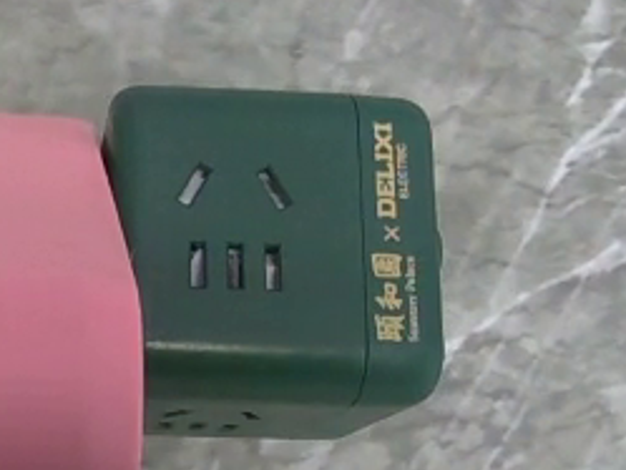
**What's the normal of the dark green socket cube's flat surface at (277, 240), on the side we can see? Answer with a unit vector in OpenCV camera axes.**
x=0.30, y=-0.35, z=-0.89

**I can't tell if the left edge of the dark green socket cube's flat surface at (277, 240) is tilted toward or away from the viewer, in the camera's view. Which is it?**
Toward

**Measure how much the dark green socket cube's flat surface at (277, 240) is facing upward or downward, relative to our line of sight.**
Up by 21°

